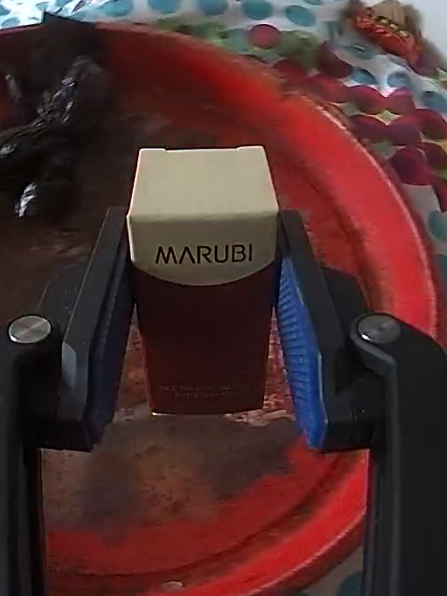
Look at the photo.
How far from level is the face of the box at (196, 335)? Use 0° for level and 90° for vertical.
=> 72°.
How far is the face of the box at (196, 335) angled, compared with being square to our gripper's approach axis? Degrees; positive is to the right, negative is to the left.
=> -1
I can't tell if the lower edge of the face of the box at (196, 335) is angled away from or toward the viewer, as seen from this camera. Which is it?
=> Away from the viewer.
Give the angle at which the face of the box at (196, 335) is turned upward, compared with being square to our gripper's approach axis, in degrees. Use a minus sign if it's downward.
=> -6
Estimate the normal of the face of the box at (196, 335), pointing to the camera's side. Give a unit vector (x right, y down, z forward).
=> (0.02, 0.68, -0.73)
